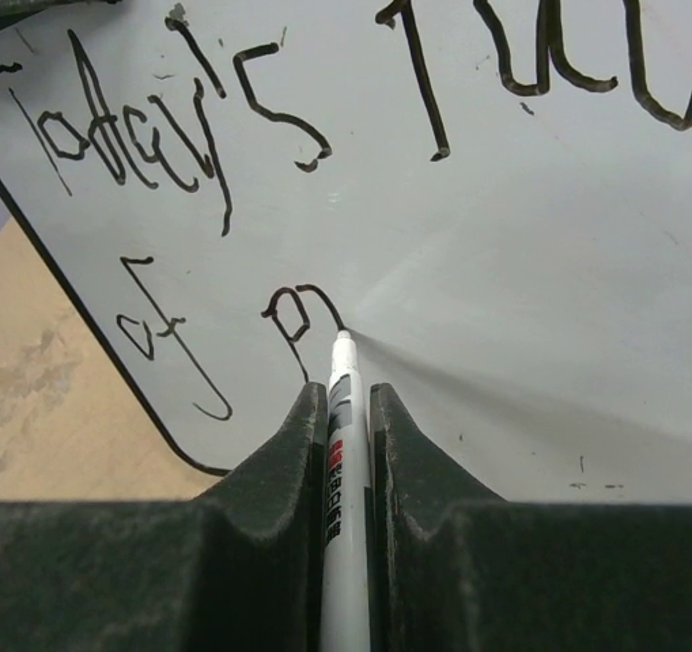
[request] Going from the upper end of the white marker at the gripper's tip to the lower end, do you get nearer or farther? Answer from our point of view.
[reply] nearer
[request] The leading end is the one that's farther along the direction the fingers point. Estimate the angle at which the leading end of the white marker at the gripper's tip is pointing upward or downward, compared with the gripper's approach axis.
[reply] down by 26 degrees
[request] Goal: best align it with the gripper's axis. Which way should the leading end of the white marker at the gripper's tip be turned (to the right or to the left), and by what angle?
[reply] turn it right by 1 degree
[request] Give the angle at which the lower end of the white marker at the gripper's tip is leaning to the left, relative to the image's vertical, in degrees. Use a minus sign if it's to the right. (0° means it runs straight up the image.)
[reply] 0
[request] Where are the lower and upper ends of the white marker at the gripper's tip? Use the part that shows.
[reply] (346, 651) and (346, 332)
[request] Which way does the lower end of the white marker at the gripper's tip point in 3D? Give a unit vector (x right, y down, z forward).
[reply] x=0.00, y=0.33, z=-0.94
